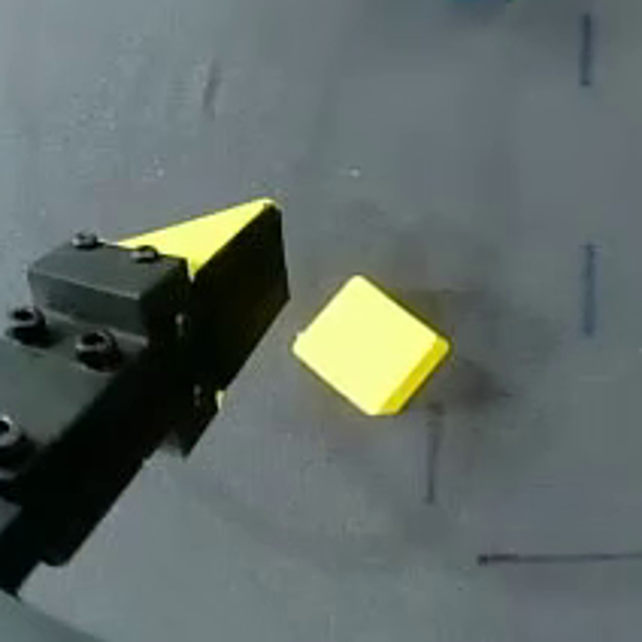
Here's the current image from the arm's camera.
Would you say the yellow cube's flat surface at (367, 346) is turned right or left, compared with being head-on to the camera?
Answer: Left
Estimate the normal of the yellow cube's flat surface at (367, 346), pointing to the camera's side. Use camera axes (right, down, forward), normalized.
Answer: (-0.33, -0.12, -0.94)
